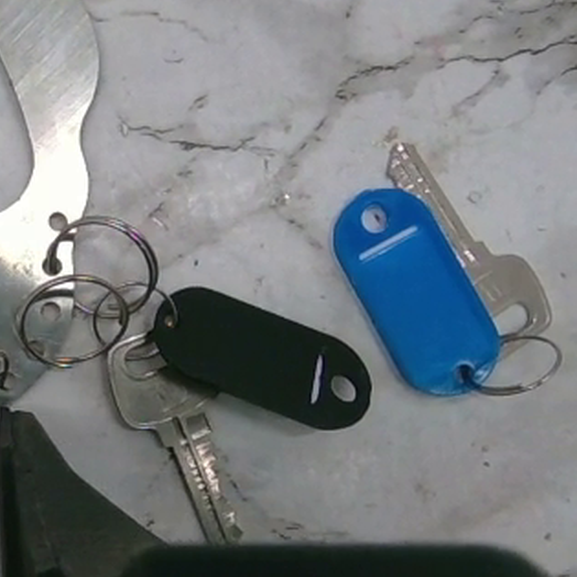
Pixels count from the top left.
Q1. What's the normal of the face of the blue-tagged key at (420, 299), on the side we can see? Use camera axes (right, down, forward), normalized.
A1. [0.28, -0.09, -0.96]

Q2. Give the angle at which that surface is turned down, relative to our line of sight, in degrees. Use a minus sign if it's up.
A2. -4

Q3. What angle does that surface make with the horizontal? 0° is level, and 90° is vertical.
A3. 8 degrees

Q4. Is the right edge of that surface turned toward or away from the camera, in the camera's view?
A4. away from the camera

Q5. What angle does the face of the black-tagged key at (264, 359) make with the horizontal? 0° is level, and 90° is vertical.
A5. 7 degrees

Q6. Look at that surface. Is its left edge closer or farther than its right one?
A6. closer

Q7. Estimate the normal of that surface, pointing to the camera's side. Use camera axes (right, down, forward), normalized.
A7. [0.41, -0.20, -0.89]

